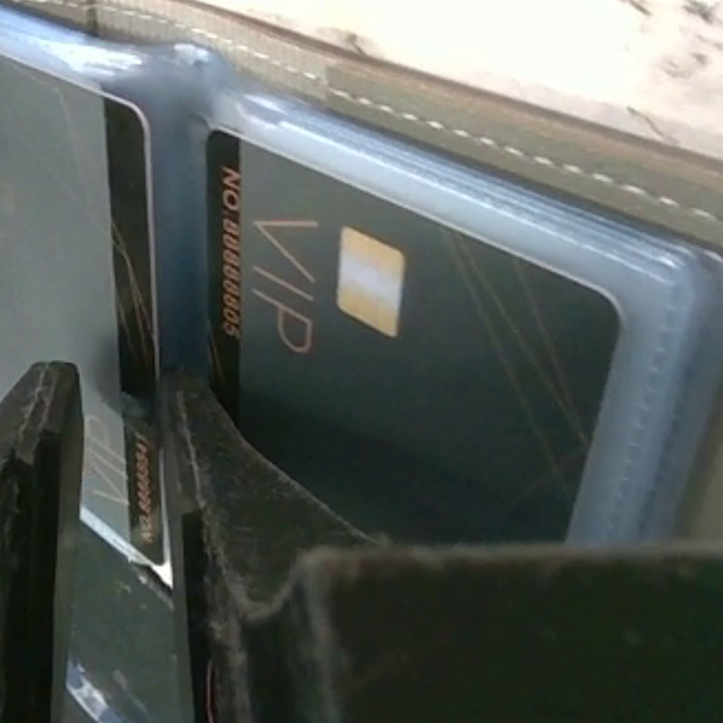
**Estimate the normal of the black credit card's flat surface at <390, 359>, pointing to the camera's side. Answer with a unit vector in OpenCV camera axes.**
(-0.61, 0.42, -0.67)

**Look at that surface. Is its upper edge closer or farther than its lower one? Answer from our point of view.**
closer

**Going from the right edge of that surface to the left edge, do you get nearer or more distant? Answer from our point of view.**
more distant

